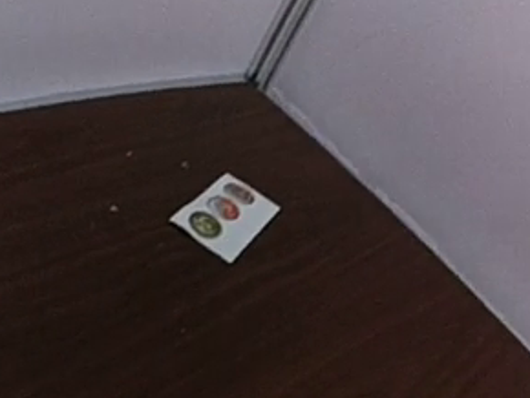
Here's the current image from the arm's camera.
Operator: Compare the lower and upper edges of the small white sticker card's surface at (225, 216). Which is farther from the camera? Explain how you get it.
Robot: Normal (right, down, forward): [0.41, -0.73, -0.54]
Result: Upper
